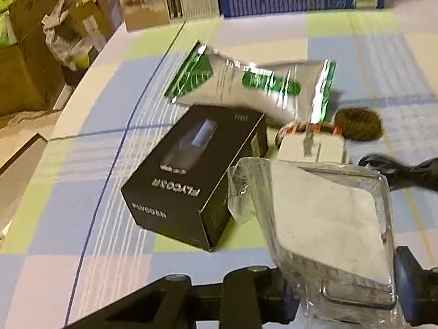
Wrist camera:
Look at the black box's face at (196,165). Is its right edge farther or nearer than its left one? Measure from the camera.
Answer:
nearer
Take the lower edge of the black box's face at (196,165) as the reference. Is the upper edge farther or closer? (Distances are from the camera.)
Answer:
farther
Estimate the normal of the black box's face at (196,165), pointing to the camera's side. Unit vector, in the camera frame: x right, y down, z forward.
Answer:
[-0.18, -0.74, -0.65]
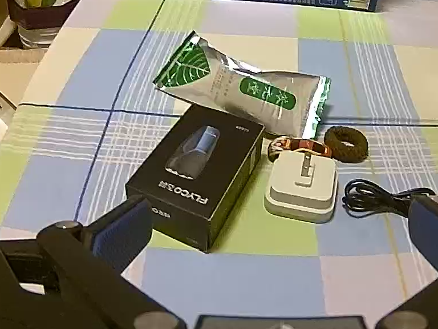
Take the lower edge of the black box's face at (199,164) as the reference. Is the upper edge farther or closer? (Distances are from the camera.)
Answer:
farther
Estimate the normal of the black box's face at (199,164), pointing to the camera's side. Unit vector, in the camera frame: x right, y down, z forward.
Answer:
[0.03, -0.69, -0.73]
